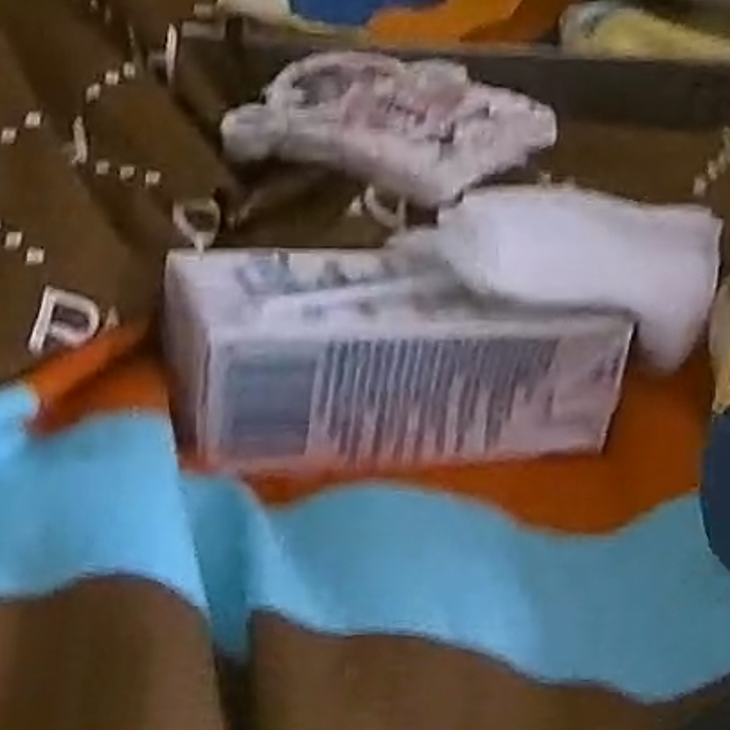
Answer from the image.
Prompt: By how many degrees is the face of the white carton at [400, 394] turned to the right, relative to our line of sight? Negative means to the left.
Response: 18

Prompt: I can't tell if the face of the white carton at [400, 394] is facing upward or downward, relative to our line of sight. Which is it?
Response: down

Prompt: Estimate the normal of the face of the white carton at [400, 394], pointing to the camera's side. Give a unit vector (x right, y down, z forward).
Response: (0.26, 0.40, -0.88)

